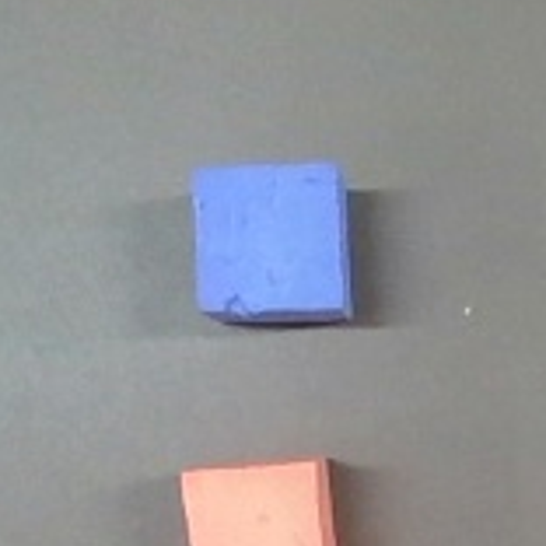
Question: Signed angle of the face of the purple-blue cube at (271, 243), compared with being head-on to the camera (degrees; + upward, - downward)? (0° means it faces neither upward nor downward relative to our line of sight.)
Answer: 10

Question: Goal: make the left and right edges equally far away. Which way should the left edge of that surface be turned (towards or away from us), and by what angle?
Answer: turn it 4 deg towards us

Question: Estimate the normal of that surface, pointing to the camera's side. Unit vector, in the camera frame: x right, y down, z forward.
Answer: x=-0.06, y=-0.15, z=-0.99

